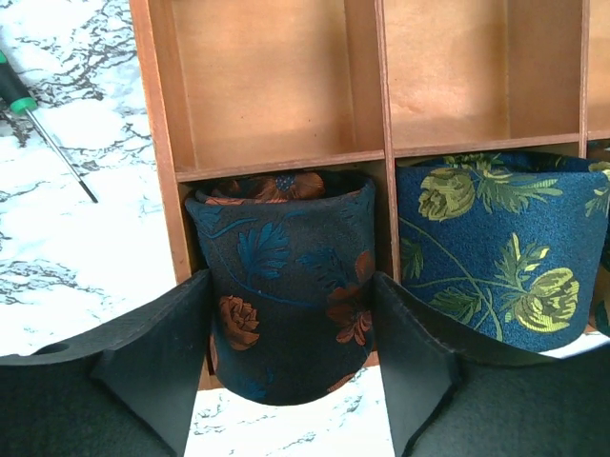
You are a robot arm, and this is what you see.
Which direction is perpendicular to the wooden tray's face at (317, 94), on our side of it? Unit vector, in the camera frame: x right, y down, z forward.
(0.11, 0.15, -0.98)
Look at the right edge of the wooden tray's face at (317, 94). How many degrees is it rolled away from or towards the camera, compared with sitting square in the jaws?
7° away
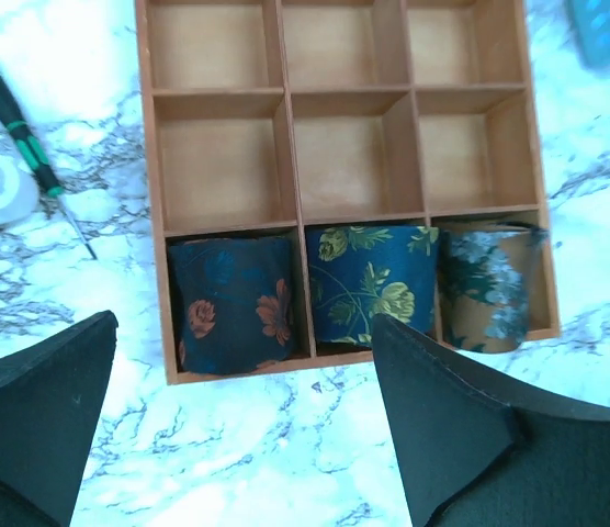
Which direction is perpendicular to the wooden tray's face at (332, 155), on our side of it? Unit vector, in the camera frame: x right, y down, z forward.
(0.24, -0.05, -0.97)
